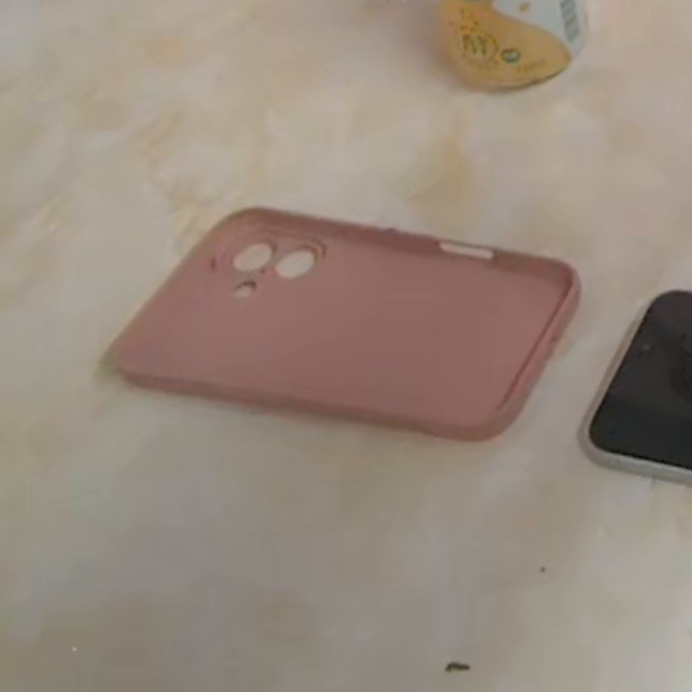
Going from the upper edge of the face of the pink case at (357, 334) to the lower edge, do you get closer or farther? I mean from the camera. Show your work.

Normal (right, down, forward): [-0.26, -0.63, -0.73]
Result: Closer.

